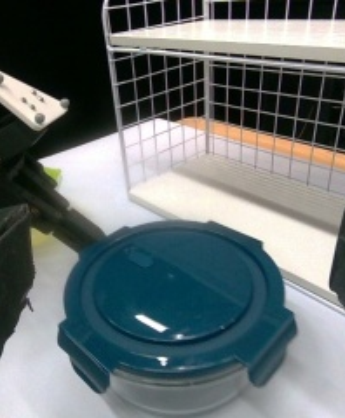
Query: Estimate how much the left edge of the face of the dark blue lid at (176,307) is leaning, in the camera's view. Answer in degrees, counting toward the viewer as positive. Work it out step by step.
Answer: Normal (right, down, forward): (-0.03, -0.85, -0.52)
Result: -2
